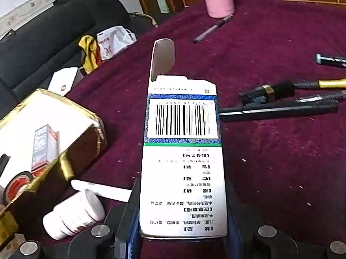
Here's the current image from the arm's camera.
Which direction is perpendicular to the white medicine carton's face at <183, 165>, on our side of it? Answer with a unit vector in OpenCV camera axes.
[0.05, -0.49, -0.87]
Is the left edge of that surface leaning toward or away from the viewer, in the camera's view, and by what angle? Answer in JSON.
{"direction": "toward", "degrees": 5}
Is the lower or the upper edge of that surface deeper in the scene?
The upper edge
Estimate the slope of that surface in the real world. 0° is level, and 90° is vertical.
24 degrees
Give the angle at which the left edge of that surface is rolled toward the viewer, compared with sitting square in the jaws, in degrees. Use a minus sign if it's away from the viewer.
4
